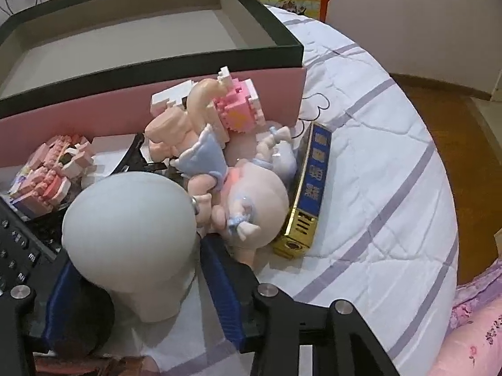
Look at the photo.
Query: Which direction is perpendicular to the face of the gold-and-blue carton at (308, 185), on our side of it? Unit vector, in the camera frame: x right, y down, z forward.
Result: x=0.29, y=-0.46, z=-0.84
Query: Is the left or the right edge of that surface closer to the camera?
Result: left
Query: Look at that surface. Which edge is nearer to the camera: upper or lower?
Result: lower
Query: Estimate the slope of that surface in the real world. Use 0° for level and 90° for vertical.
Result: 11 degrees
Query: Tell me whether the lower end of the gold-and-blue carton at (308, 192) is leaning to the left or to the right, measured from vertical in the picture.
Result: left
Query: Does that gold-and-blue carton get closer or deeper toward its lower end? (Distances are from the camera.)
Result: closer
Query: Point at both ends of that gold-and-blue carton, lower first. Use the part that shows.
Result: (289, 259) and (320, 124)
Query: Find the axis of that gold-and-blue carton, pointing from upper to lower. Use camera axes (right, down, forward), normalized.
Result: x=-0.31, y=0.79, z=-0.53
